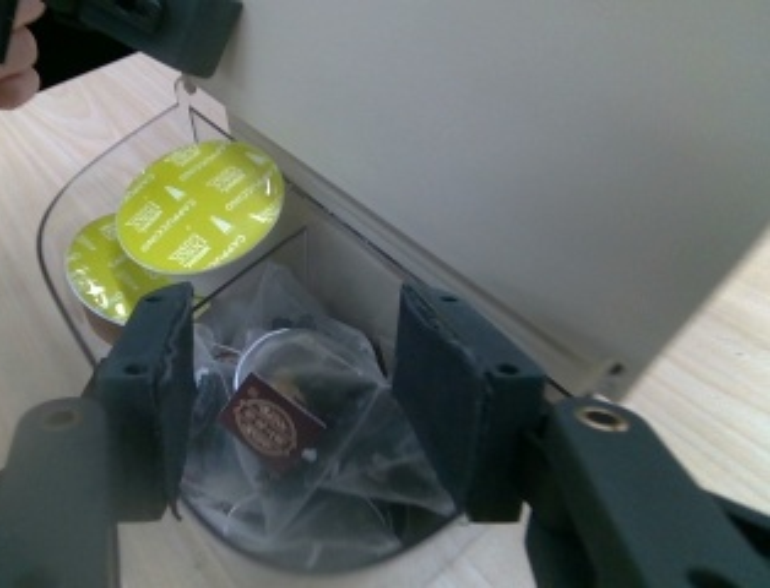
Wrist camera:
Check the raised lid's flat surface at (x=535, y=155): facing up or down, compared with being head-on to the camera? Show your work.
Normal (right, down, forward): [-0.69, 0.38, -0.62]
Result: down
